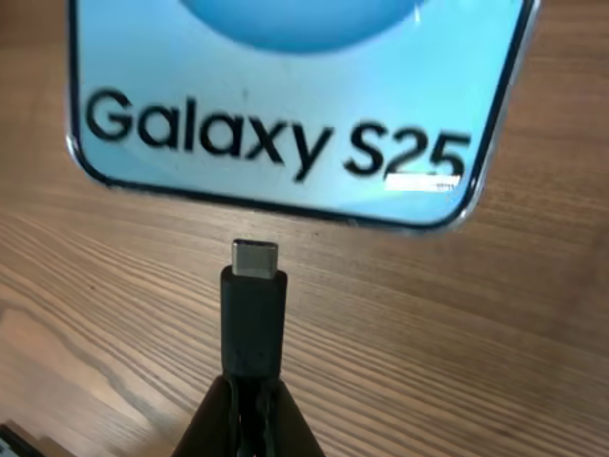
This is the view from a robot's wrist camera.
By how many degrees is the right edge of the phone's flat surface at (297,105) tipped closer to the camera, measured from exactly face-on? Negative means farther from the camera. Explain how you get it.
Normal (right, down, forward): x=-0.03, y=0.30, z=-0.95
Result: 3
